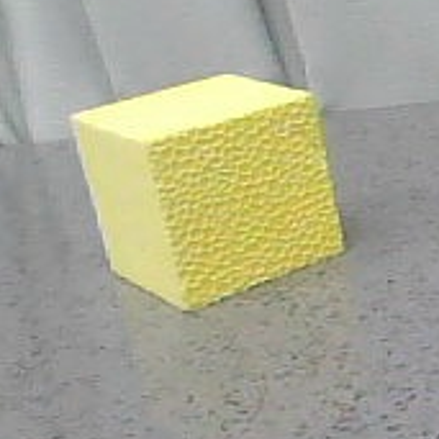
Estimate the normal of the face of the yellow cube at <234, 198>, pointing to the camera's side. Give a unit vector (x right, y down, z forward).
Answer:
x=0.43, y=0.20, z=-0.88
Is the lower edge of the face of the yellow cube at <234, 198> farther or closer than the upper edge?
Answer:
farther
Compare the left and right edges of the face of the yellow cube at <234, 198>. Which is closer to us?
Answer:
left
